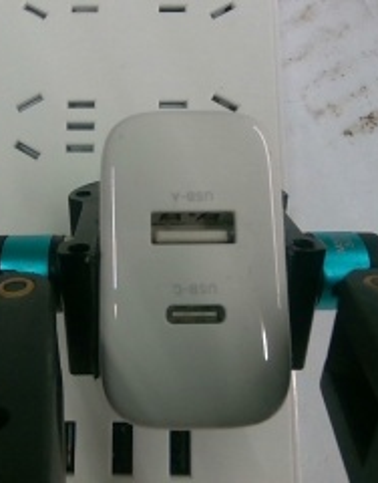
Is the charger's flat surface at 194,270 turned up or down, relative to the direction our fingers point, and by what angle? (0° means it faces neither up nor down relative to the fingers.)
up by 29 degrees
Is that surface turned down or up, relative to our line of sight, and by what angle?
up by 7 degrees
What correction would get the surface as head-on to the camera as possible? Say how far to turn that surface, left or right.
turn it left by 4 degrees
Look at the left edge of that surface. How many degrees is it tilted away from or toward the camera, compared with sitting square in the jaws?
away from the camera by 3 degrees
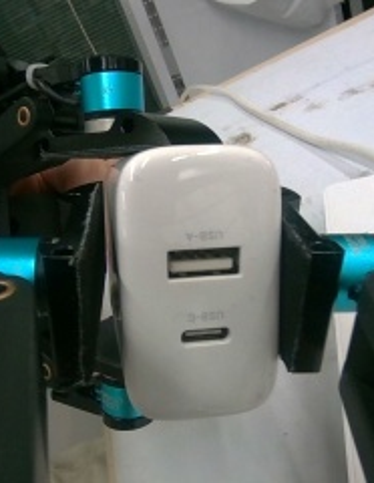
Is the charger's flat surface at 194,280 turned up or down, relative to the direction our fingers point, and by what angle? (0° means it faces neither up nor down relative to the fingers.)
up by 11 degrees
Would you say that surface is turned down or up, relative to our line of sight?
down
